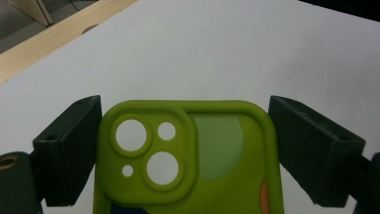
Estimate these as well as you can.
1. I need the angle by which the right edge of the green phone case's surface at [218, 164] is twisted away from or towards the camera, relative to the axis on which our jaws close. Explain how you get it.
Normal (right, down, forward): x=0.18, y=-0.09, z=-0.98
Line between the fingertips: x=0.99, y=0.00, z=0.11
Result: 4° away from the camera
